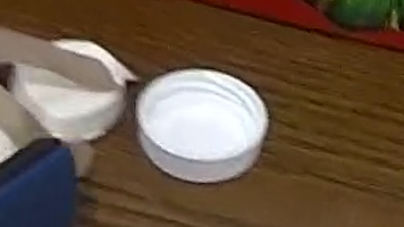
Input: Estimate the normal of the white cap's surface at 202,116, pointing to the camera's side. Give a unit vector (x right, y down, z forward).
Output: x=0.03, y=-0.65, z=-0.75
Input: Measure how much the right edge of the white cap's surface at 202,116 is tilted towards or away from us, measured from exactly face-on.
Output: 2° away
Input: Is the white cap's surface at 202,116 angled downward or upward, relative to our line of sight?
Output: up
